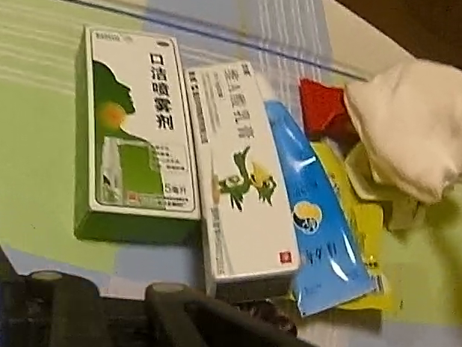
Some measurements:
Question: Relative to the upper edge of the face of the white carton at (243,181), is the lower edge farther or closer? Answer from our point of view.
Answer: closer

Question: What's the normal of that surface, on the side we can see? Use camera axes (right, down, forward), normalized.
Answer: (0.04, -0.61, -0.79)

